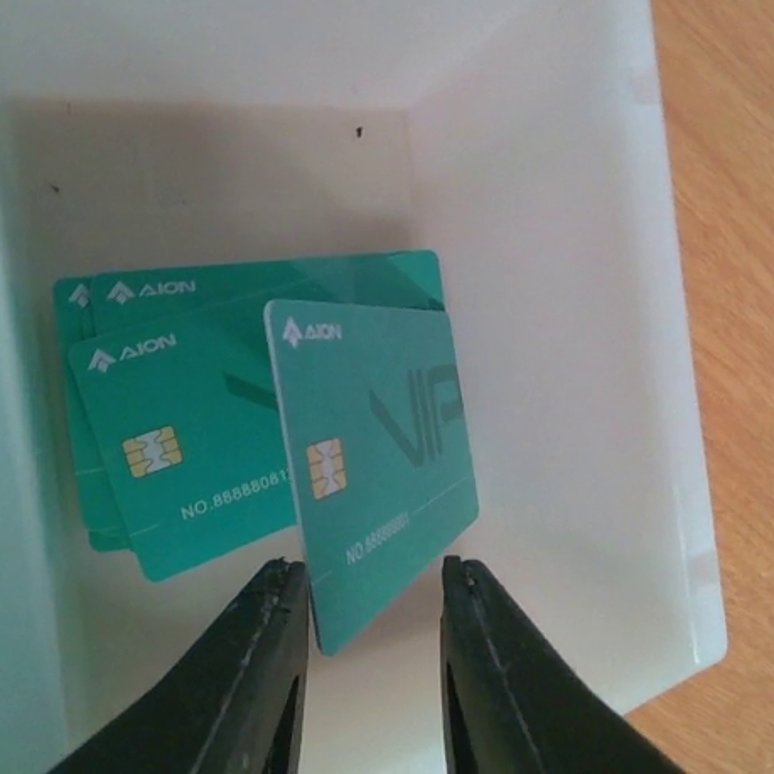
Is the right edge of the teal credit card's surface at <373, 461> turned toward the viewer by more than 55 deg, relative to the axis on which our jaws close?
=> no
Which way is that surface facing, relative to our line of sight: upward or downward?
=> up
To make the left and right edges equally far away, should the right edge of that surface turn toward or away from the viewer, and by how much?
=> turn it 65 deg toward the viewer
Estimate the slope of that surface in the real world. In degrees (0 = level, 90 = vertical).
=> 42 deg
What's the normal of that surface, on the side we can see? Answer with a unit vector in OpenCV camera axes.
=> (0.91, -0.17, -0.39)
